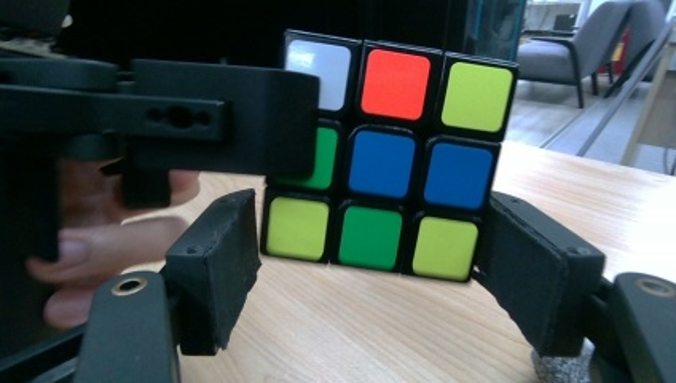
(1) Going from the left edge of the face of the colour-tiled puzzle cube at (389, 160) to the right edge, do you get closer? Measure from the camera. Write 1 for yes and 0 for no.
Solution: 0
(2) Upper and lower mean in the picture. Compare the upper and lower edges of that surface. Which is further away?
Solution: lower
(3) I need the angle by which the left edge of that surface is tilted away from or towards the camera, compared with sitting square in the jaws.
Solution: 8 degrees towards
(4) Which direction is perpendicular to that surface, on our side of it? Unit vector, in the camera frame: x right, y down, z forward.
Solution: [0.14, 0.23, -0.96]
